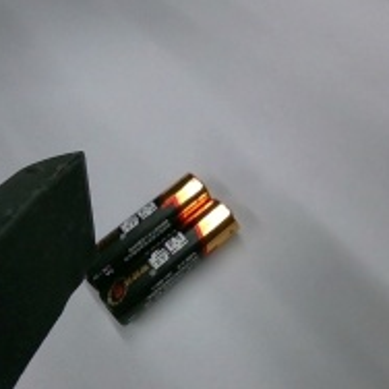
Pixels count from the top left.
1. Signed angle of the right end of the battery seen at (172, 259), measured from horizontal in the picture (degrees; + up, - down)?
37
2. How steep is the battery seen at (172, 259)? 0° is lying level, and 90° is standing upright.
2 degrees.
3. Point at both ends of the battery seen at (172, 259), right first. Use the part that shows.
(231, 215) and (108, 307)
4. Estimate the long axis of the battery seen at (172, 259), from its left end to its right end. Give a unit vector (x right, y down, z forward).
x=0.81, y=-0.58, z=0.08
